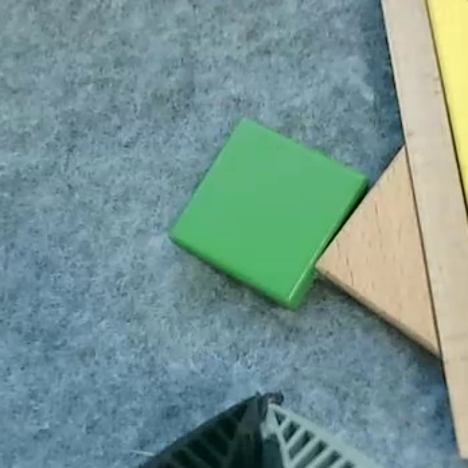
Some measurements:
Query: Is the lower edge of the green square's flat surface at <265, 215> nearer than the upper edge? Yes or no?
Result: Yes
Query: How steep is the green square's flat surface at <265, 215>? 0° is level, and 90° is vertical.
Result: 2°
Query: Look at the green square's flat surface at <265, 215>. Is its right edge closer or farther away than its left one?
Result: Closer
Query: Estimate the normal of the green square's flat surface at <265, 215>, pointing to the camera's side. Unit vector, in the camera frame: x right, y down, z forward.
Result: (-0.30, -0.30, -0.91)
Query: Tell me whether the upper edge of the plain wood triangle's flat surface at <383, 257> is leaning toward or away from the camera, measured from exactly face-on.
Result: Away
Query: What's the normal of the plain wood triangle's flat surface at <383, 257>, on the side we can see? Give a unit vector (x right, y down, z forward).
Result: (-0.28, -0.30, -0.91)
